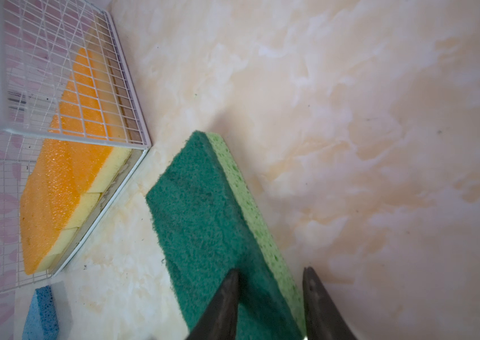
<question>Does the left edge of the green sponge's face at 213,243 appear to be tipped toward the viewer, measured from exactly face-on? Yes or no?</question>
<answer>No.</answer>
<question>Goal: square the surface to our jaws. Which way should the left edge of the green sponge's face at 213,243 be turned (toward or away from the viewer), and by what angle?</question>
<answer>Turn it 31 degrees toward the viewer.</answer>
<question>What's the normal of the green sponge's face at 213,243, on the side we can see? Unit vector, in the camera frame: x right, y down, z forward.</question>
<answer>(-0.63, -0.03, -0.77)</answer>
